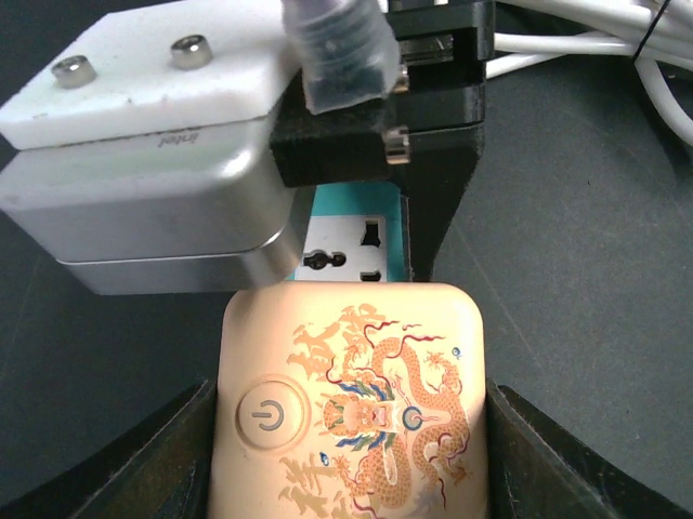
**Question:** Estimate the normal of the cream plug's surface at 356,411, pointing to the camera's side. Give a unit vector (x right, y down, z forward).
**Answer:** x=-0.01, y=-0.26, z=-0.96

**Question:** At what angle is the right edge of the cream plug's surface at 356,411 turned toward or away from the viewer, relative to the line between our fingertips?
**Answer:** 0 deg

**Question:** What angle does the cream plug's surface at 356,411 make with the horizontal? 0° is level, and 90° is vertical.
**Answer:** 6 deg

